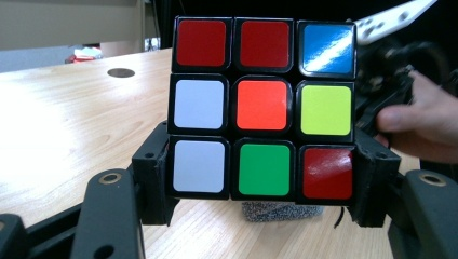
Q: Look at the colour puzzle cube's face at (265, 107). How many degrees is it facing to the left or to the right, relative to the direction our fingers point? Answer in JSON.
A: {"direction": "left", "degrees": 3}
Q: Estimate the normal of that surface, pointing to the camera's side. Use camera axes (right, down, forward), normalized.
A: (-0.05, -0.02, -1.00)
